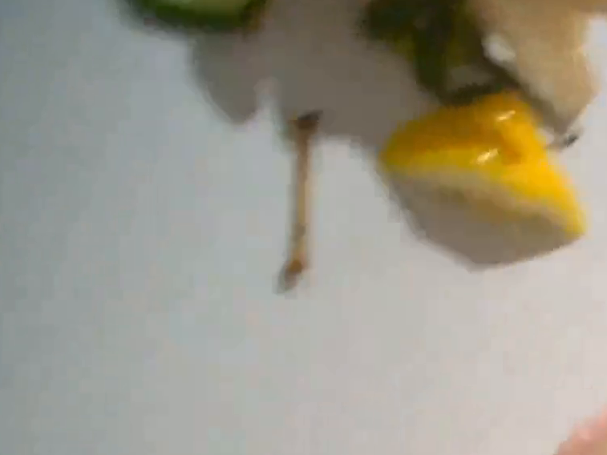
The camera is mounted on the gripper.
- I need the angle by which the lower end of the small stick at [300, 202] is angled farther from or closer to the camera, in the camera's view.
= Closer by 26 degrees.
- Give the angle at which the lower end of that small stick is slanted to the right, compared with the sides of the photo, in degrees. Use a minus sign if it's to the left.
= -3
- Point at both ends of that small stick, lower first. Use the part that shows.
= [297, 292] and [306, 111]
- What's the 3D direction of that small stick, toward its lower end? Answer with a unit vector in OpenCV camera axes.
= [-0.05, 0.91, -0.41]
